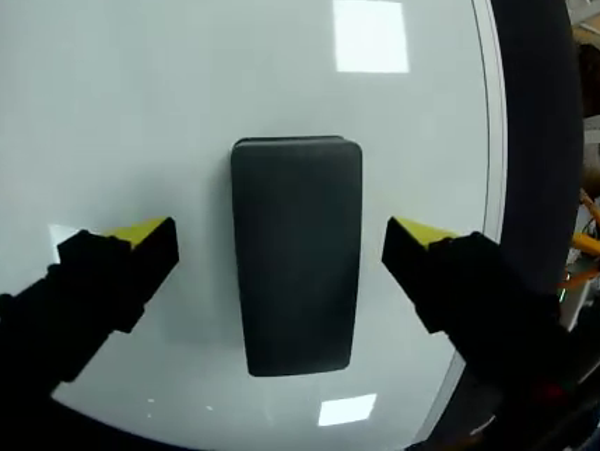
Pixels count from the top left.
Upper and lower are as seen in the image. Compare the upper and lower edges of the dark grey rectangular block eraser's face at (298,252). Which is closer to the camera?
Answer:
Upper.
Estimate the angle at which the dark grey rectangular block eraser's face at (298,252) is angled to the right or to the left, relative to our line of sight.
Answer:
7 degrees right.
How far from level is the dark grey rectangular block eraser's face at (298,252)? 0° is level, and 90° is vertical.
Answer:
2 degrees.
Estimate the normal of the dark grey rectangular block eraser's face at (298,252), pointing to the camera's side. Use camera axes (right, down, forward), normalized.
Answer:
(0.12, 0.32, -0.94)
